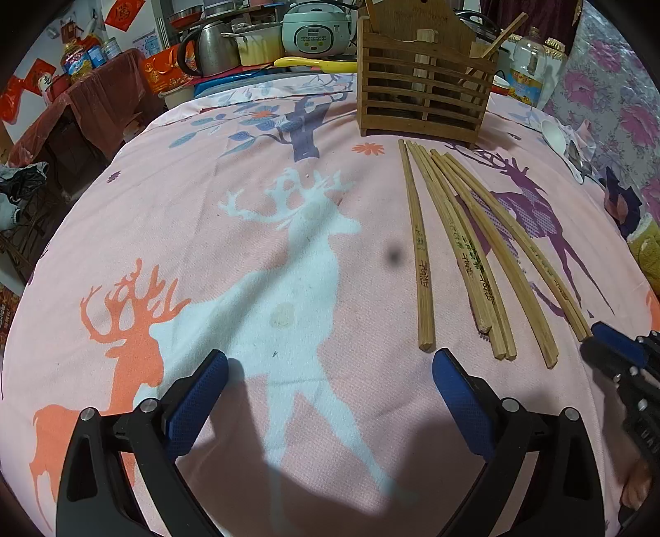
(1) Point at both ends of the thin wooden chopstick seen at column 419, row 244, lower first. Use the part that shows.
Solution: column 427, row 350 and column 400, row 139
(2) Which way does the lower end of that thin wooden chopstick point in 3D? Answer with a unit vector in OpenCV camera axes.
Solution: (-0.13, 0.80, -0.58)
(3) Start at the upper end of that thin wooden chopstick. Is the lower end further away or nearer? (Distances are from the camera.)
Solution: nearer
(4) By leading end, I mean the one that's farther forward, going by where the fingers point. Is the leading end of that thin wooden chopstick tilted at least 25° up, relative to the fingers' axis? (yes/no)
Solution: yes
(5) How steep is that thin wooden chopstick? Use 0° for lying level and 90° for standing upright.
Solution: 1°
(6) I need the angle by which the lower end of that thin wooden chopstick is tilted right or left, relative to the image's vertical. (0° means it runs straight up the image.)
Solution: right by 7°
